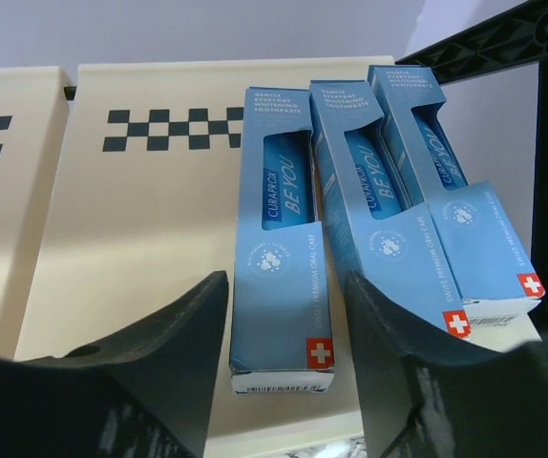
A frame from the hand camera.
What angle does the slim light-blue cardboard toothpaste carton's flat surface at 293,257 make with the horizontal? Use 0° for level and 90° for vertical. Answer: 2°
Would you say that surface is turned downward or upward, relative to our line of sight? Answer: Up
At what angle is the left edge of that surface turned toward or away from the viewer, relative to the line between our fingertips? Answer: 8° toward
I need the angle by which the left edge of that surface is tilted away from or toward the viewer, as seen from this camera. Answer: 7° toward
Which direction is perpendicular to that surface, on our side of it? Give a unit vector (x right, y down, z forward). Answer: [0.07, -0.58, -0.81]
